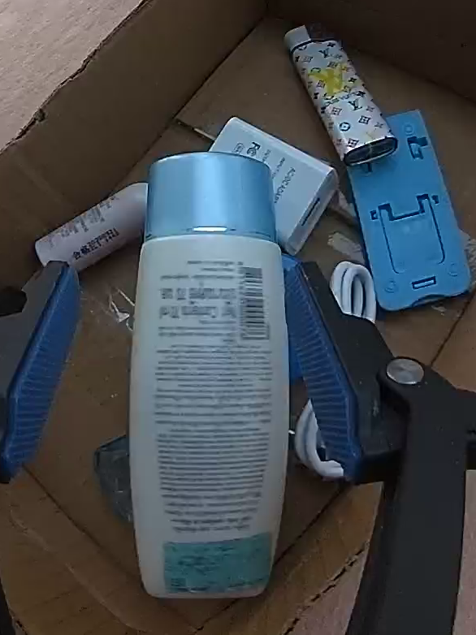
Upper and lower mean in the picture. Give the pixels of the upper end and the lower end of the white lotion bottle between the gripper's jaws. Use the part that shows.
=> (215, 152) and (202, 600)
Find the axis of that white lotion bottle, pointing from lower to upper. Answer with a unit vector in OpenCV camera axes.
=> x=0.00, y=-0.99, z=0.12
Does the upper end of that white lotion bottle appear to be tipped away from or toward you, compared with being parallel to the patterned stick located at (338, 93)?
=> Toward.
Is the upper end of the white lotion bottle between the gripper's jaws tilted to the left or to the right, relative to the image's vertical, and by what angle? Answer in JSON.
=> {"direction": "right", "degrees": 2}
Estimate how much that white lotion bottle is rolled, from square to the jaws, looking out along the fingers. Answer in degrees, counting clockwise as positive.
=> 3
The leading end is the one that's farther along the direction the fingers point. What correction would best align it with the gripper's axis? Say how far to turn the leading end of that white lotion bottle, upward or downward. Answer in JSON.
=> {"turn": "down", "degrees": 49}
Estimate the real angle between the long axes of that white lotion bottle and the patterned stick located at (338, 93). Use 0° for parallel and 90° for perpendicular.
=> 21 degrees.
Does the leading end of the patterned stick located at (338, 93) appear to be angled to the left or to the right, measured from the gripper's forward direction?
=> Left.
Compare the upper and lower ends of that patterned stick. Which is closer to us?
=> Lower.
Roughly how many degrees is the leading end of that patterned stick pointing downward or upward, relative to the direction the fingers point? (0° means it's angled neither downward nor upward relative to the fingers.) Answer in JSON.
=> {"direction": "up", "degrees": 30}
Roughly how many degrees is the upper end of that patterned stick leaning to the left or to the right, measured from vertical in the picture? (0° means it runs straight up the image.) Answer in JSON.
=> {"direction": "left", "degrees": 29}
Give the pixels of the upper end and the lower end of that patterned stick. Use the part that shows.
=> (298, 26) and (375, 162)
